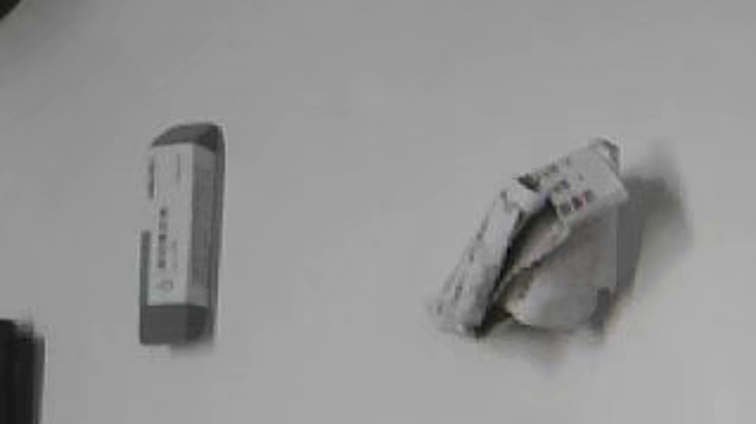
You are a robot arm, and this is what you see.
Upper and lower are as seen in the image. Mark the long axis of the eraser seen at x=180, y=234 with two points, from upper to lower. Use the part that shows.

x=188, y=120 and x=173, y=346

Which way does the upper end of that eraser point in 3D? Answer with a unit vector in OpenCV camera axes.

(0.07, -0.97, 0.25)

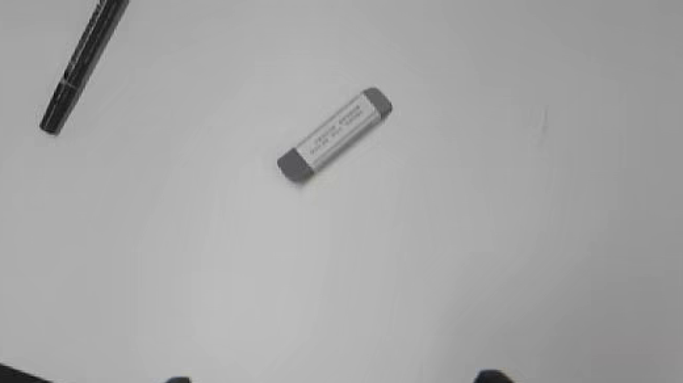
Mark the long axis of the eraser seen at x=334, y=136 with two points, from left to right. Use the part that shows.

x=285, y=175 and x=385, y=96

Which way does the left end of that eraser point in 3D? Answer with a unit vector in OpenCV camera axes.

(-0.79, 0.61, -0.05)

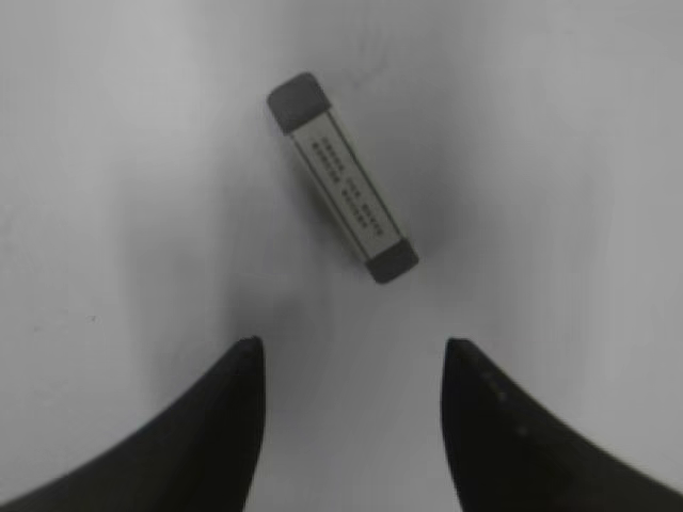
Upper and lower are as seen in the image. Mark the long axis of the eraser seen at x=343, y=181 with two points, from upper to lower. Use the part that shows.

x=287, y=81 and x=397, y=276

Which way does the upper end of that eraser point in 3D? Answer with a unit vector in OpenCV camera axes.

(-0.48, -0.80, -0.35)

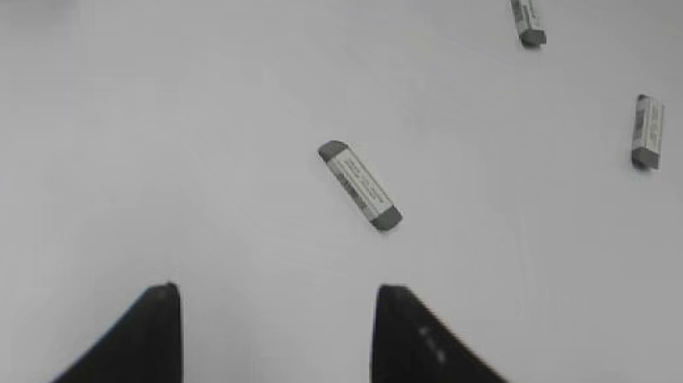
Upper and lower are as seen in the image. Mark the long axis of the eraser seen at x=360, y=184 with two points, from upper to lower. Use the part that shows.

x=327, y=142 and x=393, y=227

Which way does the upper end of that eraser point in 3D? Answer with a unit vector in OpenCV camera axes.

(-0.60, -0.80, 0.09)

